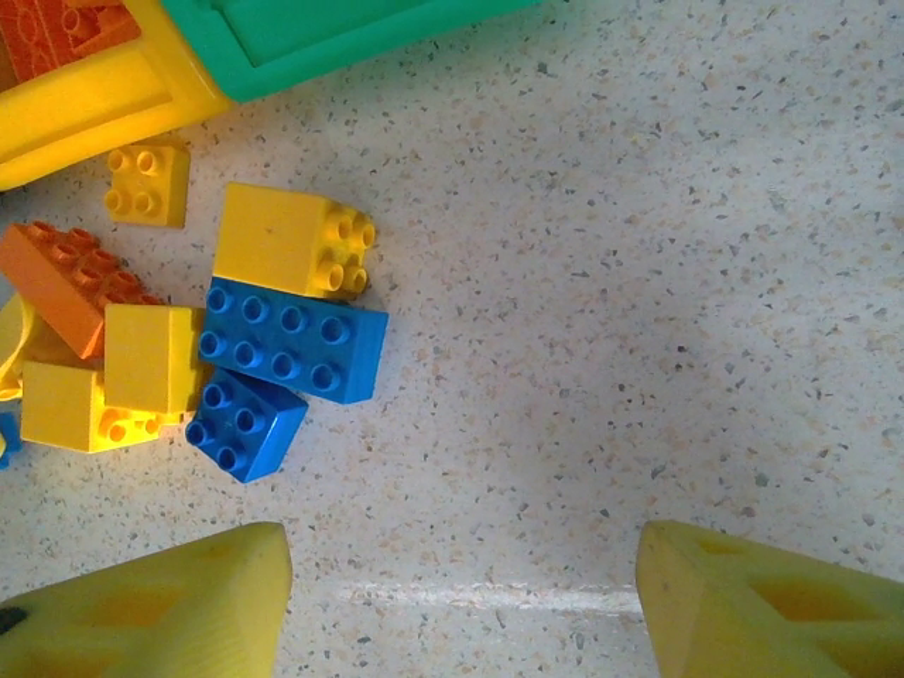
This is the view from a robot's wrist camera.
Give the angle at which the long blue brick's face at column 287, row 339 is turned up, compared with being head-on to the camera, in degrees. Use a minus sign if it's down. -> -3
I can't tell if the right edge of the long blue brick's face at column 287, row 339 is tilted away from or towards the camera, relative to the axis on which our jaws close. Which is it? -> Towards
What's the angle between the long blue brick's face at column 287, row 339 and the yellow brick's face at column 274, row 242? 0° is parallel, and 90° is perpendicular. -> 1°
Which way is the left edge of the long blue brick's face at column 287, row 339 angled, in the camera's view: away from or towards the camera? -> Away
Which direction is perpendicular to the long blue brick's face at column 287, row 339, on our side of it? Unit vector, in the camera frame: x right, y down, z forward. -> x=-0.31, y=0.04, z=-0.95
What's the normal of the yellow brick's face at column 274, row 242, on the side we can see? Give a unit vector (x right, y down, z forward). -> x=-0.32, y=0.02, z=-0.95
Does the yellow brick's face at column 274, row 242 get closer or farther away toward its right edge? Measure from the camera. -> Closer
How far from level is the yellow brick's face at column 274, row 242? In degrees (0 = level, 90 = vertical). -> 1°
